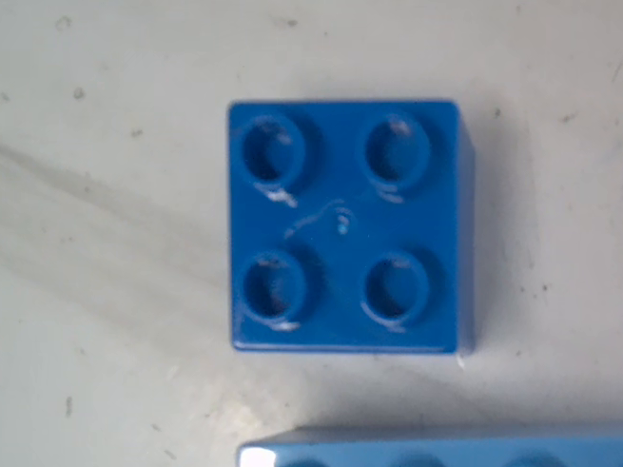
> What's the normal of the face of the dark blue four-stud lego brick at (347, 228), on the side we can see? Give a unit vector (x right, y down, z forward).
x=-0.31, y=-0.17, z=-0.93
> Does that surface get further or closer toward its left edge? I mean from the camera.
further
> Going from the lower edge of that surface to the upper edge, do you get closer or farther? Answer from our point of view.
farther
